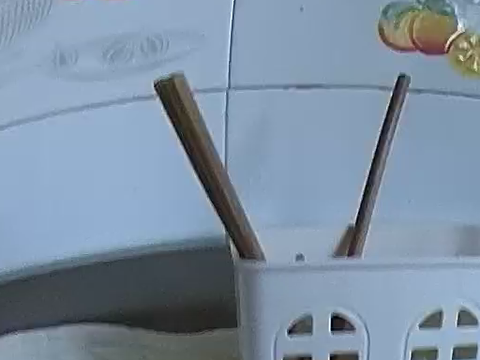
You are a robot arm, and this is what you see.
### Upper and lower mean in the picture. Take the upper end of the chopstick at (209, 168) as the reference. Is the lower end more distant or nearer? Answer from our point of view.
more distant

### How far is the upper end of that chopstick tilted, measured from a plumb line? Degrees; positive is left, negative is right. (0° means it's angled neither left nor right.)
22

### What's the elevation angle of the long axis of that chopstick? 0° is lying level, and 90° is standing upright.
64 deg

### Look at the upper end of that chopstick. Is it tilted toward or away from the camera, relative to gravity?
toward

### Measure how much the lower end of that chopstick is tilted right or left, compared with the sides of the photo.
25 deg right

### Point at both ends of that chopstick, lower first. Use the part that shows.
(255, 263) and (166, 75)

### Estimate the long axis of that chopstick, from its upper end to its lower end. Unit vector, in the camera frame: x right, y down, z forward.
[0.39, 0.83, 0.39]

